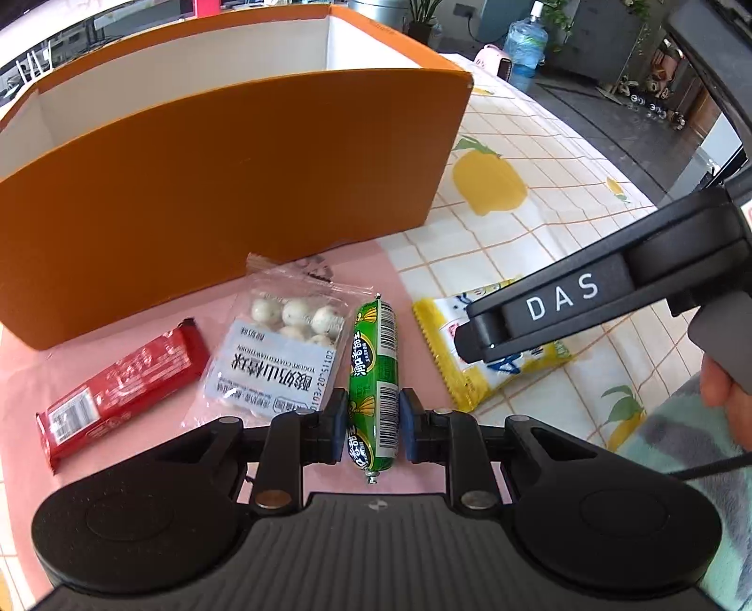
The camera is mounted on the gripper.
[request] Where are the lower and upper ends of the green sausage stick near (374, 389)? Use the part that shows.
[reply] (370, 483) and (377, 294)
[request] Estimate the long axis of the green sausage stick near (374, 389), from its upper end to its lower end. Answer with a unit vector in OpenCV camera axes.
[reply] [-0.03, 0.84, -0.55]
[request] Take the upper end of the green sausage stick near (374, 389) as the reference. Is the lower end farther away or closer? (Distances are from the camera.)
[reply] closer
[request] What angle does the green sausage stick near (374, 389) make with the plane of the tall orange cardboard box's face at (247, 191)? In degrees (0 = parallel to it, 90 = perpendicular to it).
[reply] 62 degrees
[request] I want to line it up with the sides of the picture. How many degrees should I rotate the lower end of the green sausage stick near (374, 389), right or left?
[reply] turn it right by 2 degrees
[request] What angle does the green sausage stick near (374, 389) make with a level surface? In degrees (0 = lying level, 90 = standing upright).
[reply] 0 degrees
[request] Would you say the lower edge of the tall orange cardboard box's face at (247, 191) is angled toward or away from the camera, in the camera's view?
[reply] away from the camera
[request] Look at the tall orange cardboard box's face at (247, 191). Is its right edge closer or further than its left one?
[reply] further
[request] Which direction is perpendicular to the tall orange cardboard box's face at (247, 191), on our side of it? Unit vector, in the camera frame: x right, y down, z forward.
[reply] [0.44, 0.78, -0.44]
